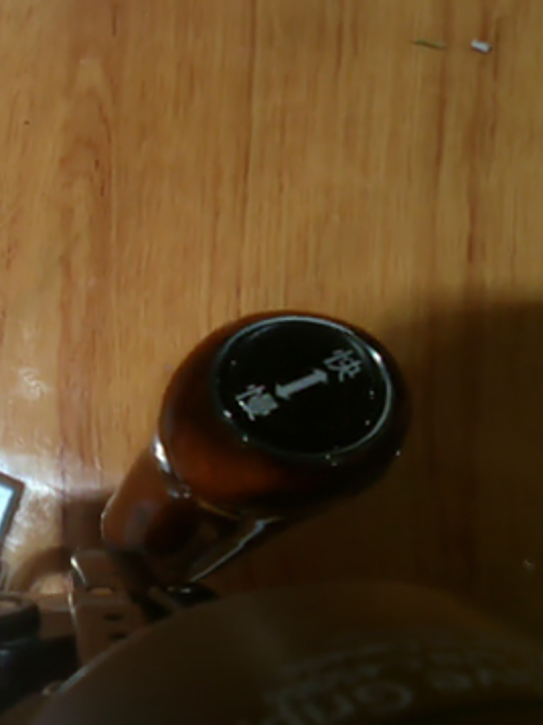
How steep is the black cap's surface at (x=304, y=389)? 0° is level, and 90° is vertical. 28°.
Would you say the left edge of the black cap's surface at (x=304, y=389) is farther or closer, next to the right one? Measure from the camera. Closer.
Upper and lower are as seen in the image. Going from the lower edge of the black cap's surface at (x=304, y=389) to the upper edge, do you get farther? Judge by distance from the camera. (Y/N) Y
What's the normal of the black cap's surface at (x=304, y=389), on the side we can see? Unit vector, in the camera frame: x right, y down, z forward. (0.33, -0.52, -0.79)
